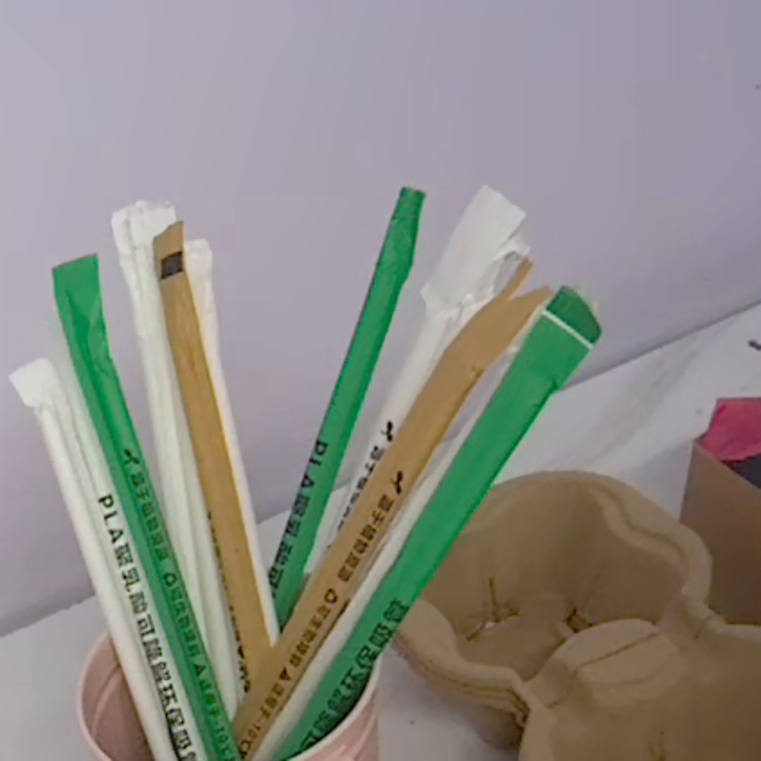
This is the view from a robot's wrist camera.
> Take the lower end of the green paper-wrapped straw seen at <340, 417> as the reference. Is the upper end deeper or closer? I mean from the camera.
closer
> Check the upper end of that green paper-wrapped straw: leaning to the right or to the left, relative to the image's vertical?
to the right
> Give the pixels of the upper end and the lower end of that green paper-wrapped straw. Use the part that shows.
<420, 189> and <270, 617>
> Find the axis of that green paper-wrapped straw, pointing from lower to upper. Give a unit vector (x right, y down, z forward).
x=0.32, y=-0.93, z=-0.19
